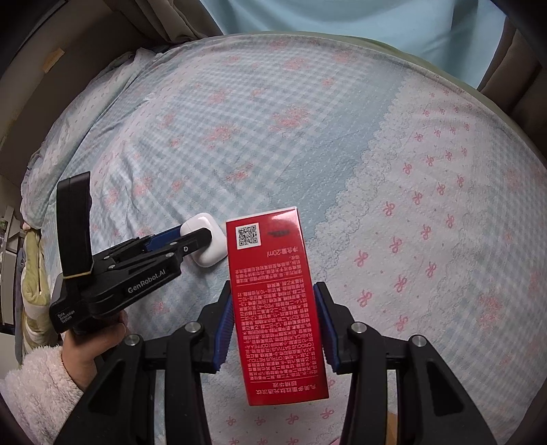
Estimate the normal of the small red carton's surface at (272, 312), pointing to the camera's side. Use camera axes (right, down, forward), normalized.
(-0.15, -0.36, -0.92)
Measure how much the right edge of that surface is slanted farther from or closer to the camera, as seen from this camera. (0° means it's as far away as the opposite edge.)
9 deg closer to the camera
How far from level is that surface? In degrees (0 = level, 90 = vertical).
6 deg
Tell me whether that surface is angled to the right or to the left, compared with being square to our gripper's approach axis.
To the left
